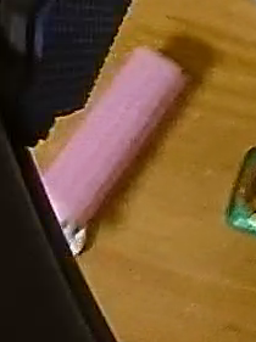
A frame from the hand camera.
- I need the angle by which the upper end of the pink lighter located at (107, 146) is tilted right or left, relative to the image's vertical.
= right by 33 deg
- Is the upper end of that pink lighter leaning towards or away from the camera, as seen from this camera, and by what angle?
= away by 2 deg
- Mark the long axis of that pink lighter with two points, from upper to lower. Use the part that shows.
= (166, 55) and (48, 236)
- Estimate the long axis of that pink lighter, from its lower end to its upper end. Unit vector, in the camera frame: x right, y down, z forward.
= x=0.53, y=-0.85, z=0.02
